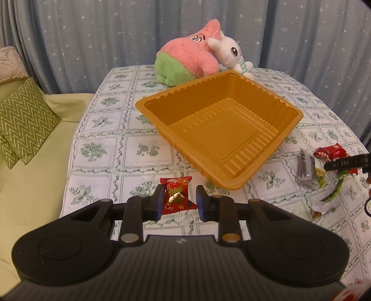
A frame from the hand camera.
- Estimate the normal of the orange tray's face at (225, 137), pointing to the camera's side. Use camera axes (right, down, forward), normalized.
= [0.06, -0.65, -0.76]
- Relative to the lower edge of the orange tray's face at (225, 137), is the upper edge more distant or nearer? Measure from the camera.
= more distant
